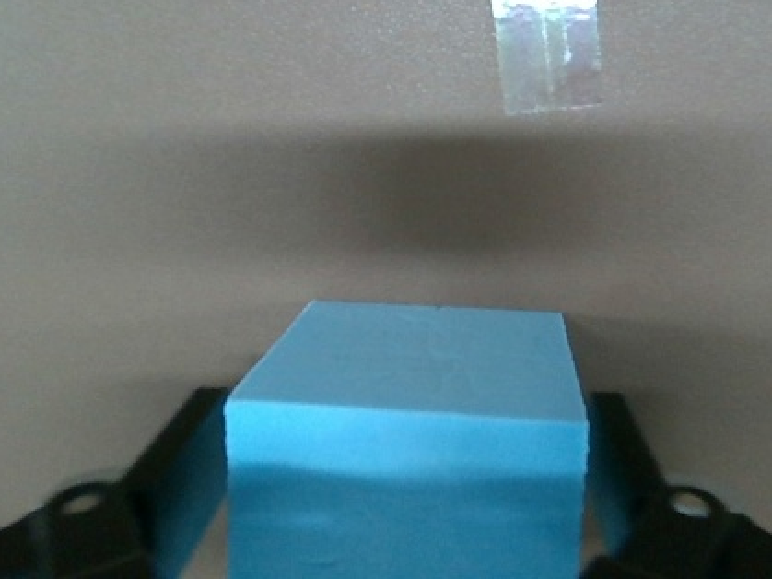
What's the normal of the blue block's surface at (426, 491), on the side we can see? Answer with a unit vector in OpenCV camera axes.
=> x=-0.11, y=0.30, z=-0.95
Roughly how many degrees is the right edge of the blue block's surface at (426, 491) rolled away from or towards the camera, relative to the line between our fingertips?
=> 1 degree towards
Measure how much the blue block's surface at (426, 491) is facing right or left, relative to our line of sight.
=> 3 degrees left
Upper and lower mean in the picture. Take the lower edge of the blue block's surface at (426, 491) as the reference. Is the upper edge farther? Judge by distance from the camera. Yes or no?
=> no
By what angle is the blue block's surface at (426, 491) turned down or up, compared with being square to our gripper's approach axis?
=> 1 degree down
